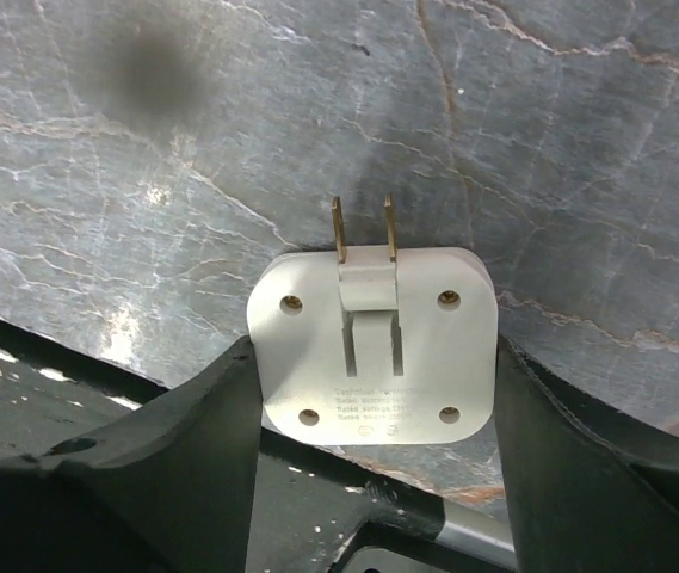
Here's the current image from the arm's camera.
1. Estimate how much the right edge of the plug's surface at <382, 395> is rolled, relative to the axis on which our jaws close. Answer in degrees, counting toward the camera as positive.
2
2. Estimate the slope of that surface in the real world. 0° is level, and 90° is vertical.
1 deg
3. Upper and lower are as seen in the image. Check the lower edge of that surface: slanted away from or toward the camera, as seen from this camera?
away
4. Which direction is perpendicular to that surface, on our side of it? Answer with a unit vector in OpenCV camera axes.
x=-0.12, y=0.42, z=-0.90
